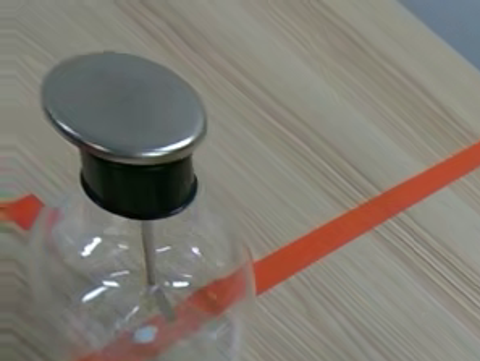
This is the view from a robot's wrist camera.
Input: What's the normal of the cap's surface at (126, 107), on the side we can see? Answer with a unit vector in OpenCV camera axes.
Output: [0.07, -0.69, -0.72]
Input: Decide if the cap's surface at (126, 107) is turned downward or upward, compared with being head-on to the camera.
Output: up
